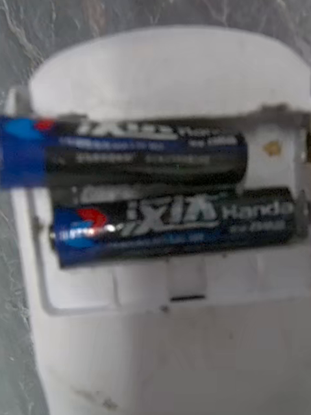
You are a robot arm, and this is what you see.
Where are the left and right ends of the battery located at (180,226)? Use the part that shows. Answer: (51,239) and (307,213)
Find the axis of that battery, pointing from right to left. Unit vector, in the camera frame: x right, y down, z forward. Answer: (-1.00, 0.10, 0.01)
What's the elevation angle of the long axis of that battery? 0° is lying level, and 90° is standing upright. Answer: 42 deg
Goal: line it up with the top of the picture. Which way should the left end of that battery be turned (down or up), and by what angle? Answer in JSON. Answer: {"turn": "up", "degrees": 6}
